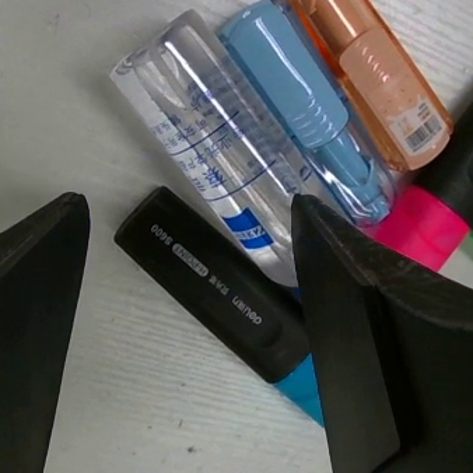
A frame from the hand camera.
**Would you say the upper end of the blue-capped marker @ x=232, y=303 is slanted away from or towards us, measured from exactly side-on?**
towards

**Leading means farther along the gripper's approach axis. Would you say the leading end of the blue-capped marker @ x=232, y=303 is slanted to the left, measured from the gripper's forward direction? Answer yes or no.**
yes

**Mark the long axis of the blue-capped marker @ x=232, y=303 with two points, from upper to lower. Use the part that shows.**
x=138, y=207 and x=337, y=408

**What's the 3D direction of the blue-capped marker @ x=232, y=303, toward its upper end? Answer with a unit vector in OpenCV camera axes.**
[-0.67, -0.69, -0.29]

